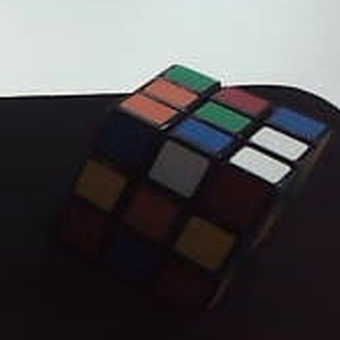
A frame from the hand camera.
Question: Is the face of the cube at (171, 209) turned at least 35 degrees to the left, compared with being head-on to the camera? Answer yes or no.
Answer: no

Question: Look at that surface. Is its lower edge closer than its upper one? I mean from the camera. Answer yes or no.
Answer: no

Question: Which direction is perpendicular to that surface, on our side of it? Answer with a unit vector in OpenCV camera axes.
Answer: x=-0.36, y=0.32, z=-0.87

